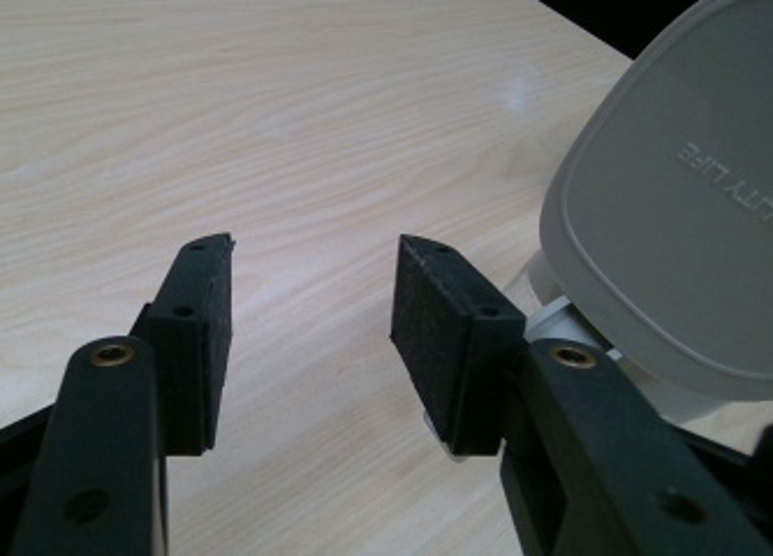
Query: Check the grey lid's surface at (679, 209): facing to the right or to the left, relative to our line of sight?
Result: Left
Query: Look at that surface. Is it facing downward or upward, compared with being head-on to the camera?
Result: Down
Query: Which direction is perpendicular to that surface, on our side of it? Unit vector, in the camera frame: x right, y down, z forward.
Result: (-0.77, 0.27, -0.57)
